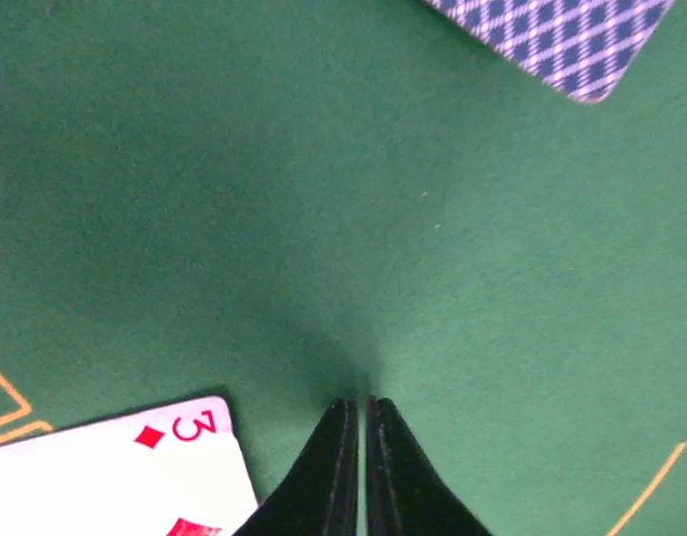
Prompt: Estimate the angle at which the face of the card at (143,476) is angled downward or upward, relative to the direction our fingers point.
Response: 3 deg upward

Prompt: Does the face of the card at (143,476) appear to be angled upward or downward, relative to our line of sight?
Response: downward

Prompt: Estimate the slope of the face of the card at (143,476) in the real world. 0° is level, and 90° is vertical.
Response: 3 deg

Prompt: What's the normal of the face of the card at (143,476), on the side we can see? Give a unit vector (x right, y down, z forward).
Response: [0.18, 0.37, -0.91]

